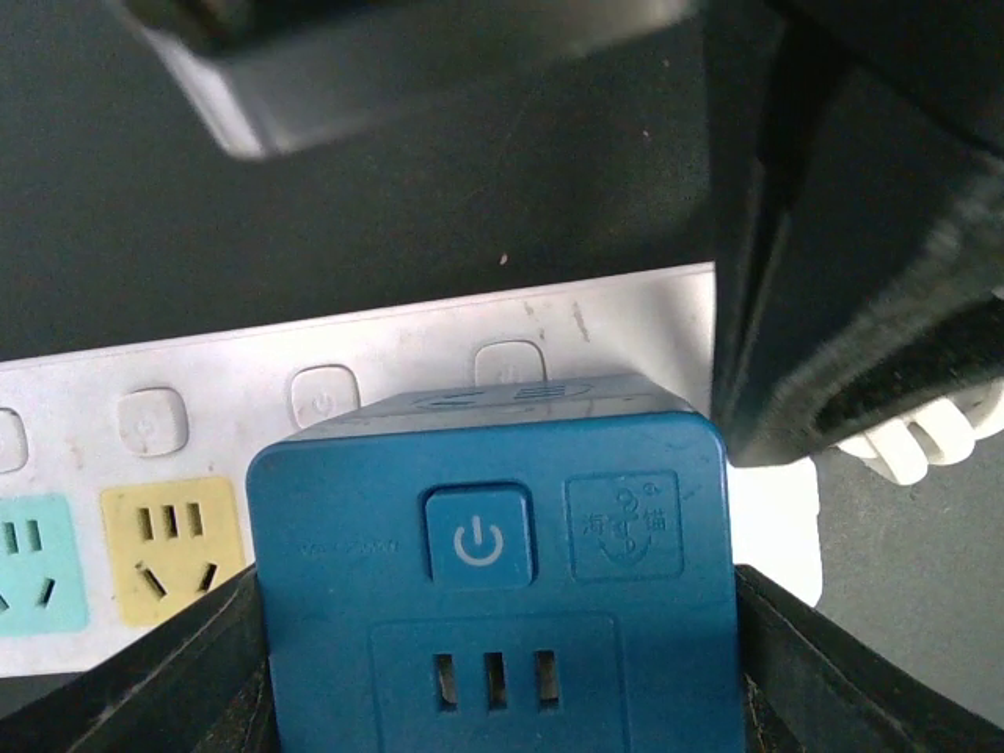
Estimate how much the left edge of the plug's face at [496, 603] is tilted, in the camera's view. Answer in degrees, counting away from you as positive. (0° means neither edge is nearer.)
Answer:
7
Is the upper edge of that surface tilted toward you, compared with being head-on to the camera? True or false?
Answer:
true
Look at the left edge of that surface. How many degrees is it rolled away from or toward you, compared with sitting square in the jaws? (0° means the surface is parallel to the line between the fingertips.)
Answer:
away by 5°
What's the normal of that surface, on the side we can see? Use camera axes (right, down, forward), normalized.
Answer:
(-0.11, 0.07, -0.99)
